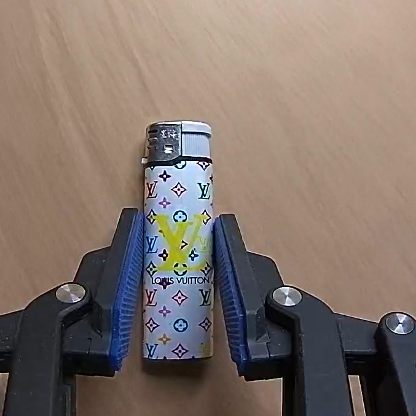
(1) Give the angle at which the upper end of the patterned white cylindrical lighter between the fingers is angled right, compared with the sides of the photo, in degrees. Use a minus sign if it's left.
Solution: 0
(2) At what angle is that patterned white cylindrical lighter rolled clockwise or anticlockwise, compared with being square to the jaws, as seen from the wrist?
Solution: 0°.
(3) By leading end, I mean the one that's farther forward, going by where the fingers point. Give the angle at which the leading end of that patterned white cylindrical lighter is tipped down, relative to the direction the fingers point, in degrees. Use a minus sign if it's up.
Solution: -51
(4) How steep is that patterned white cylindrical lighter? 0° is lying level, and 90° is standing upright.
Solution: 1°.
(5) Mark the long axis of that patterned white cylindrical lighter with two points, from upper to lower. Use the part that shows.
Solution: column 179, row 121 and column 178, row 360
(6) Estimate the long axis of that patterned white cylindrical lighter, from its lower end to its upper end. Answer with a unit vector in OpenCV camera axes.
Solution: [-0.02, -0.98, 0.18]
